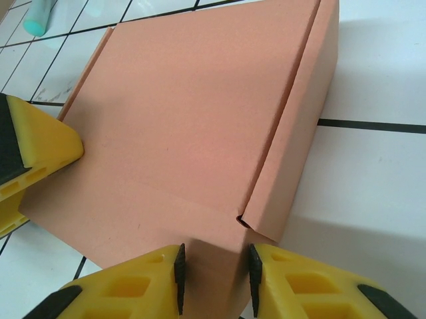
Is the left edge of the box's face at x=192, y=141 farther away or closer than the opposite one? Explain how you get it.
Normal (right, down, forward): x=-0.45, y=-0.36, z=-0.82
Result: farther away
